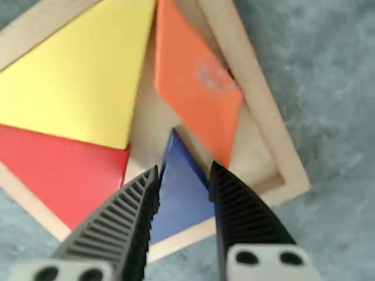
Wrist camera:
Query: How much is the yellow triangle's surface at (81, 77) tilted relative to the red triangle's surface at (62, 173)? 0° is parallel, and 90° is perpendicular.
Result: 2 degrees
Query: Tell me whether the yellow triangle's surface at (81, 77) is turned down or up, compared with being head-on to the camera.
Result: down
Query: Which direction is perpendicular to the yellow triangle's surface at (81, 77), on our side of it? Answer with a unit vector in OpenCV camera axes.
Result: [0.03, 0.40, -0.92]
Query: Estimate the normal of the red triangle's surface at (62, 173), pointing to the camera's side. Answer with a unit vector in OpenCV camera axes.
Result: [0.04, 0.43, -0.90]
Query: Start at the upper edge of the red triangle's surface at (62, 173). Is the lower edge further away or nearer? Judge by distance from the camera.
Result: further away
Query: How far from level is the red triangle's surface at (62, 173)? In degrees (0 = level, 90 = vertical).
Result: 0 degrees
